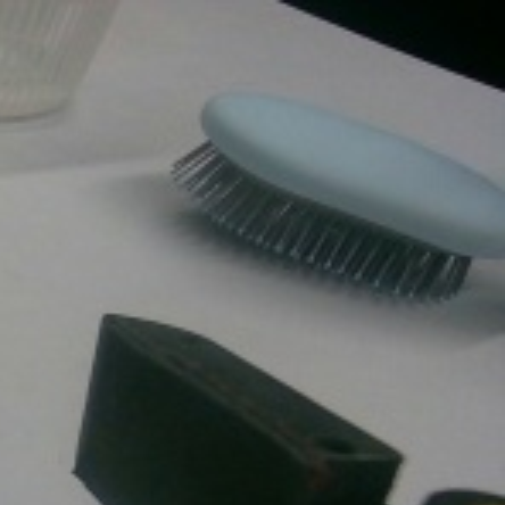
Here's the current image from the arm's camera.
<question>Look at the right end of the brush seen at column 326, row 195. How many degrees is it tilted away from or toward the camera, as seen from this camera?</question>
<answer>away from the camera by 4 degrees</answer>
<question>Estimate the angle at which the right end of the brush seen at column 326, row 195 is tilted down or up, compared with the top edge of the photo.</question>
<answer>down by 23 degrees</answer>
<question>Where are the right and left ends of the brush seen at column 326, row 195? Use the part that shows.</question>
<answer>column 492, row 265 and column 187, row 134</answer>
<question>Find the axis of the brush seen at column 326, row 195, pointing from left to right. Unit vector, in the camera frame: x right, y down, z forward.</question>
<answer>[0.86, 0.51, 0.05]</answer>
